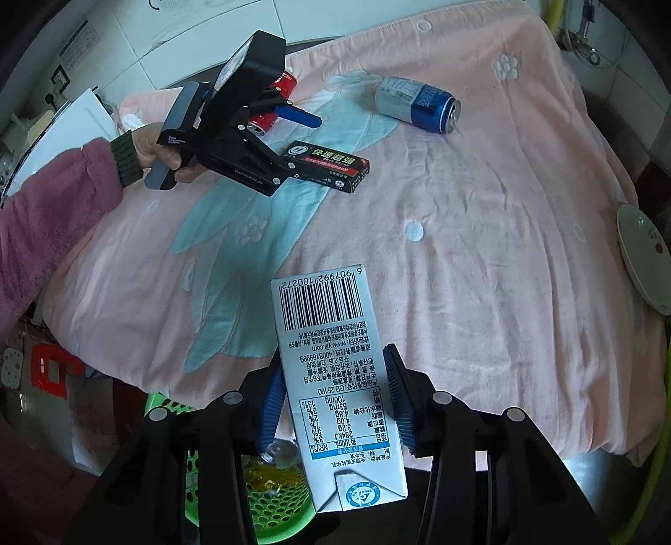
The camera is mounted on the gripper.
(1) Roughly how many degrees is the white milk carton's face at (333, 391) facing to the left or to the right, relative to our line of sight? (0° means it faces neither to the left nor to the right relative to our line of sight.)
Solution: Right by 2°
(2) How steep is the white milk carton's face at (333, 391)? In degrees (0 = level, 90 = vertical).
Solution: 12°
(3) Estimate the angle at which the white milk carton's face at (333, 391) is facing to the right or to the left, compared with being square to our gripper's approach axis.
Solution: Right by 3°
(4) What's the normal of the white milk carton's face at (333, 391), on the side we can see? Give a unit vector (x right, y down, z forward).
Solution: (0.05, -0.38, -0.92)
